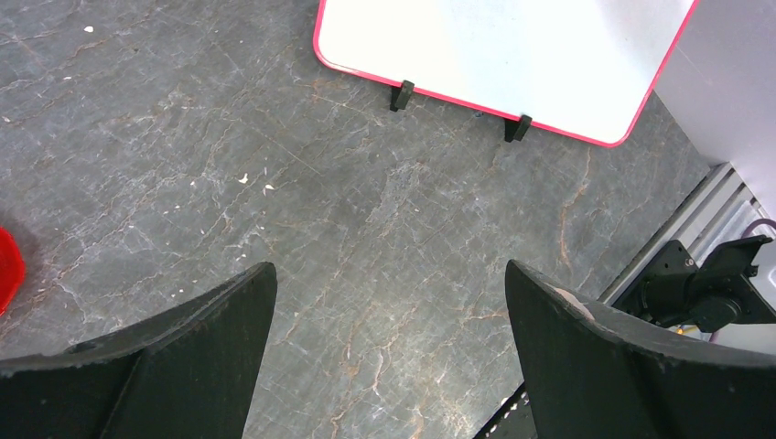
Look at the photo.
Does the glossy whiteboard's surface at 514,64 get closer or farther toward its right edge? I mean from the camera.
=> farther
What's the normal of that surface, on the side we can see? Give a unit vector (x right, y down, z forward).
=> [0.23, 0.44, -0.87]
